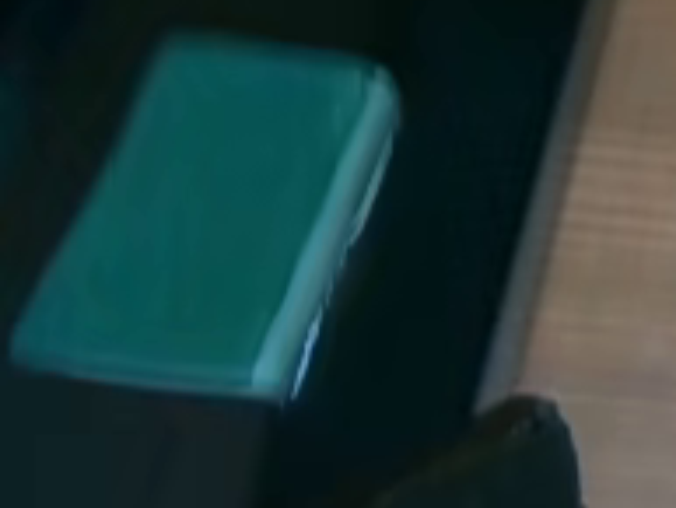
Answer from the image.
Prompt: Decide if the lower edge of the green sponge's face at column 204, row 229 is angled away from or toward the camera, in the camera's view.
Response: Toward the camera.

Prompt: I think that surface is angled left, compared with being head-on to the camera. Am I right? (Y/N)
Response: Y

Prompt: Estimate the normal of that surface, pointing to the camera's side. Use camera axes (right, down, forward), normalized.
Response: x=-0.36, y=-0.25, z=-0.90

